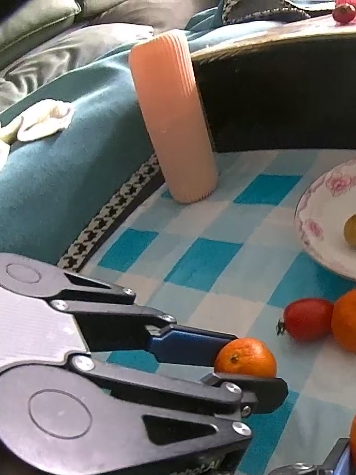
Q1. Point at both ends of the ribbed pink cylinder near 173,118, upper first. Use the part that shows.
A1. 151,37 and 201,199

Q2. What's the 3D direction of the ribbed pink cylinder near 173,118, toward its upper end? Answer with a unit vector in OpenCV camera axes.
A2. x=-0.41, y=-0.76, z=-0.51

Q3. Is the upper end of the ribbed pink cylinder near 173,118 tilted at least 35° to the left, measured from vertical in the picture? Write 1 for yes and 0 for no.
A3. 0

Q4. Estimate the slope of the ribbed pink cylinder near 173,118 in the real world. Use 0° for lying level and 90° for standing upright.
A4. 88°

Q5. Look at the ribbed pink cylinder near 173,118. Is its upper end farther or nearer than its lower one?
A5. nearer

